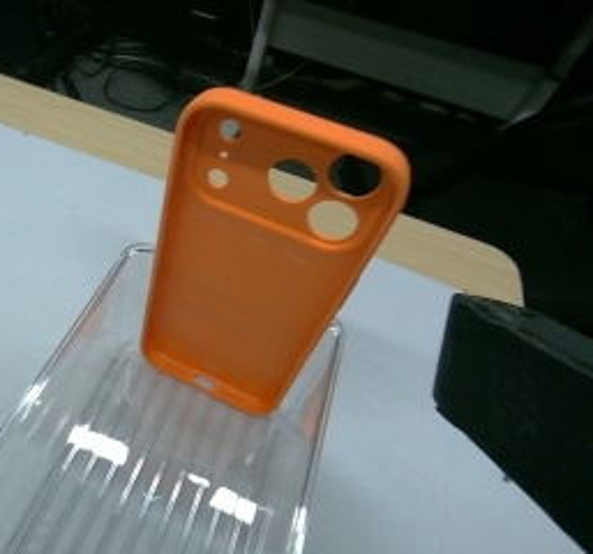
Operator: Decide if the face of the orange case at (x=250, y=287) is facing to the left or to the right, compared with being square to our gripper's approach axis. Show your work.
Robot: Normal (right, down, forward): [-0.24, 0.63, -0.74]
Fingers: [-0.28, -0.31, 0.91]
Result: left
